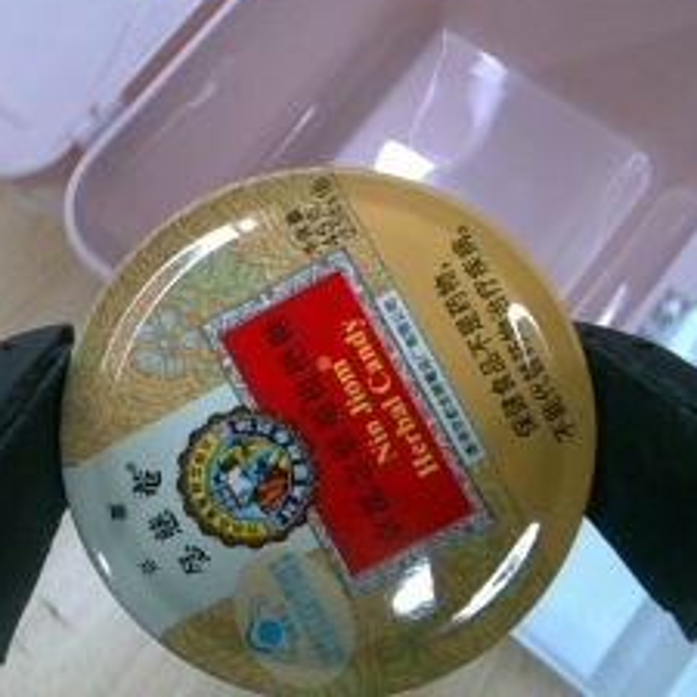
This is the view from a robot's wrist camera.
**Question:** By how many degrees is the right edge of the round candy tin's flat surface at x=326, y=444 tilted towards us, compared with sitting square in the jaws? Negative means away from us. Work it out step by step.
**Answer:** Normal (right, down, forward): (0.11, 0.02, -0.99)
Line between the fingertips: (0.99, 0.00, 0.15)
Result: 2

